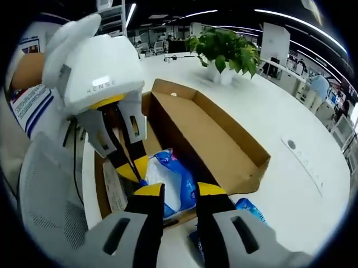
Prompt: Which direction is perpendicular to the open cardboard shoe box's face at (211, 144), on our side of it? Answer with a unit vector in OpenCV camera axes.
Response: (0.41, -0.76, -0.50)

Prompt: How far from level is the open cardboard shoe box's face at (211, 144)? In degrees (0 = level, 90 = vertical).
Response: 29 deg

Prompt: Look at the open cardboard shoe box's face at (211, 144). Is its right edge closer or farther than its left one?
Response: Farther

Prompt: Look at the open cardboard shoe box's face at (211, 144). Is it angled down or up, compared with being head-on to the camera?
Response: Up

